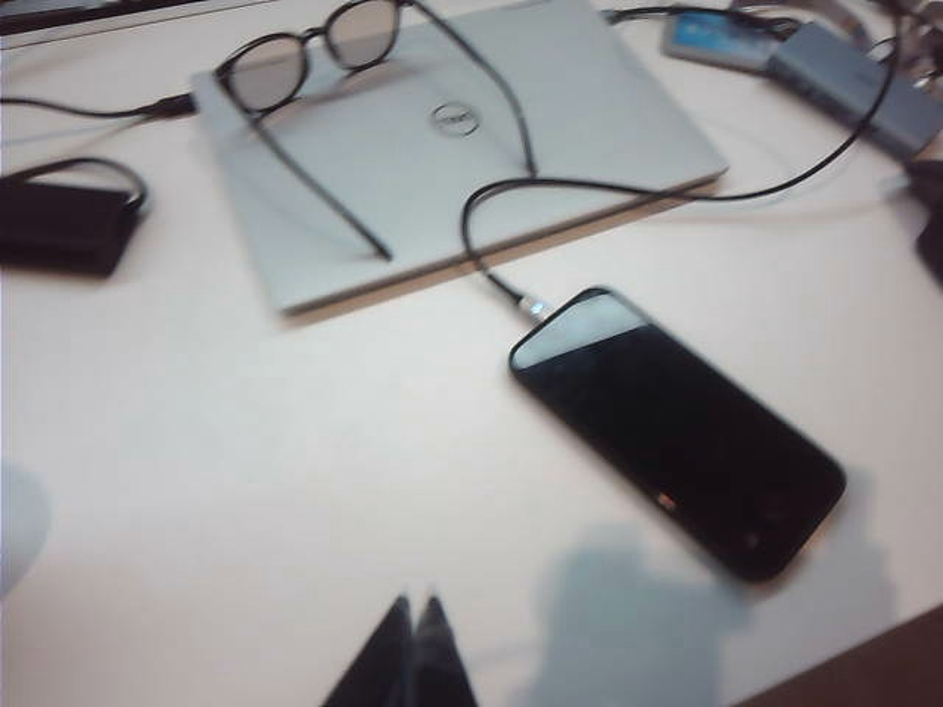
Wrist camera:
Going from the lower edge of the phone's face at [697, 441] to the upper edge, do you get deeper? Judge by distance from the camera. yep
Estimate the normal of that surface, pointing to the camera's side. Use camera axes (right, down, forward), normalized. [0.04, -0.53, -0.85]
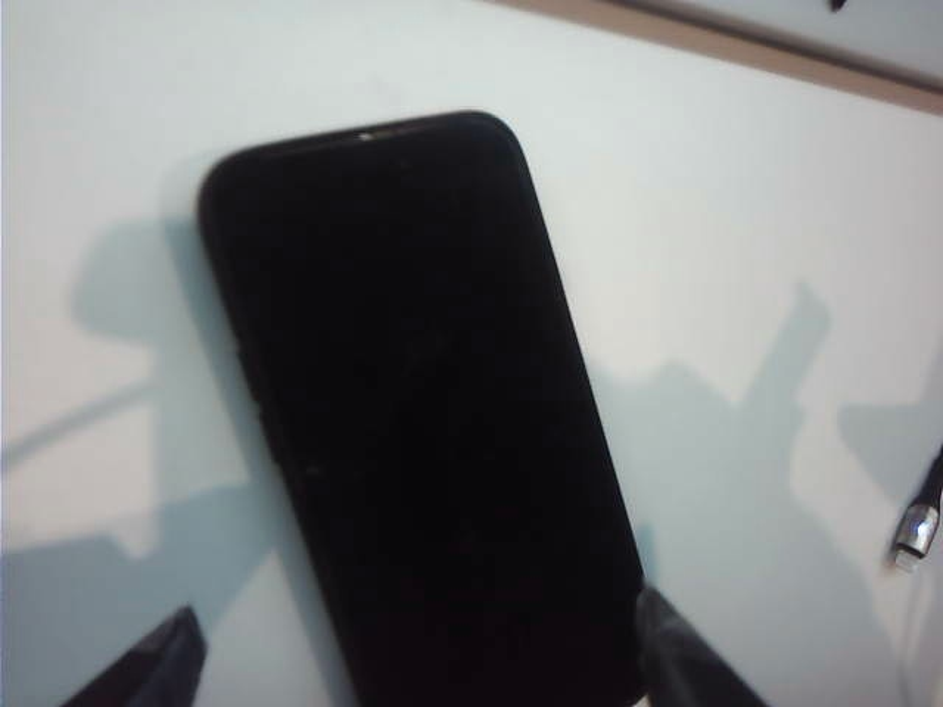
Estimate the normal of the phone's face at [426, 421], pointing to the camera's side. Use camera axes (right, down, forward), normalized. [0.45, -0.03, -0.89]
